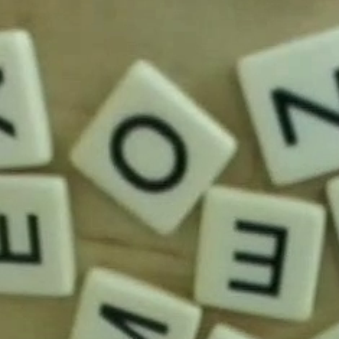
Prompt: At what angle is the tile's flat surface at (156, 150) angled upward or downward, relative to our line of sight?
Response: 12° down.

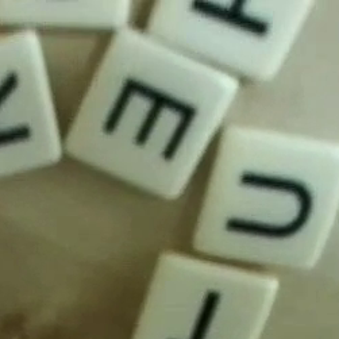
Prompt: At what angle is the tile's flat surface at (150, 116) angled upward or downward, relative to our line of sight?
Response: 13° down.

